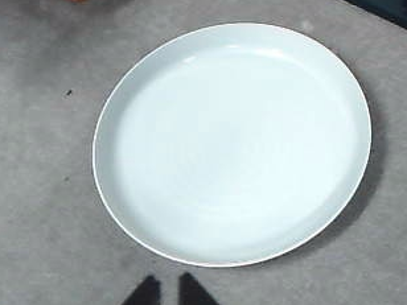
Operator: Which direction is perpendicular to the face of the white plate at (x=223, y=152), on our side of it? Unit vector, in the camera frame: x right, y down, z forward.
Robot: [-0.19, -0.46, -0.87]
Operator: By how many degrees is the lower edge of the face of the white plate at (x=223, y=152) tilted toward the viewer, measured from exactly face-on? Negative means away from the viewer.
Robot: 28
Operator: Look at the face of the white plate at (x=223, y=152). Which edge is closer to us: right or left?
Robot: right
